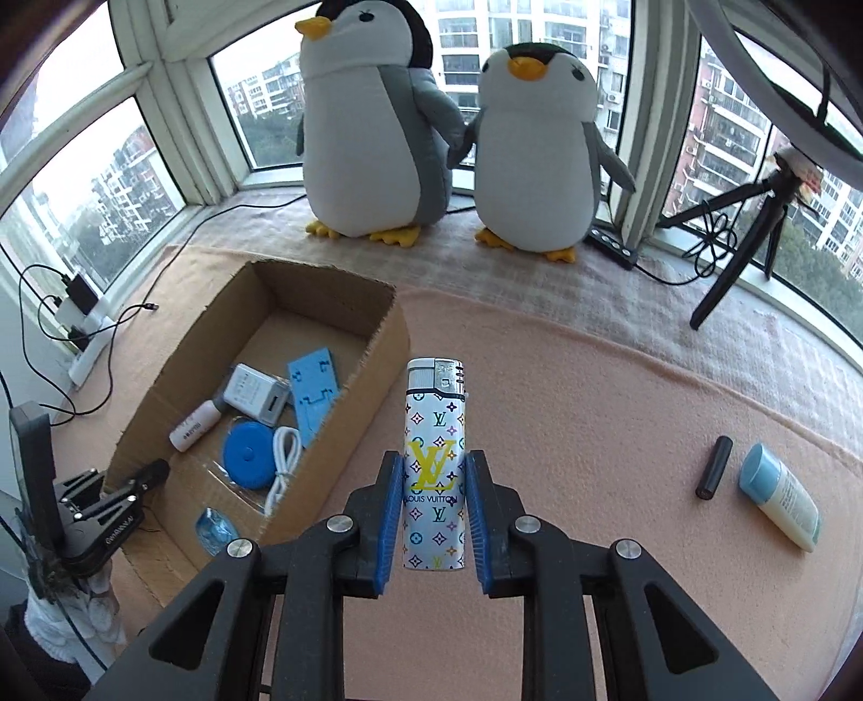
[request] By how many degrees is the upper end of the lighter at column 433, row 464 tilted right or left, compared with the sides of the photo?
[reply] Right by 1°
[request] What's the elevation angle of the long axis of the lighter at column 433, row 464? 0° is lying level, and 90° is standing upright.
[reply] 12°
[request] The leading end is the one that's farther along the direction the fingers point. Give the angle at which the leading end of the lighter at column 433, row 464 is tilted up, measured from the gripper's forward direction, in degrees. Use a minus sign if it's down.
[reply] 57
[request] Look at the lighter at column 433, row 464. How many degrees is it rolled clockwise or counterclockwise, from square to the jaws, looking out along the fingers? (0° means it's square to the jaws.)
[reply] Clockwise by 1°
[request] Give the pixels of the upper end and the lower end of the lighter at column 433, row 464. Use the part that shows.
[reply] column 435, row 358 and column 431, row 569
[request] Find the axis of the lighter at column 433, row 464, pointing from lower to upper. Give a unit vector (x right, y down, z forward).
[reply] (0.02, -0.92, 0.39)
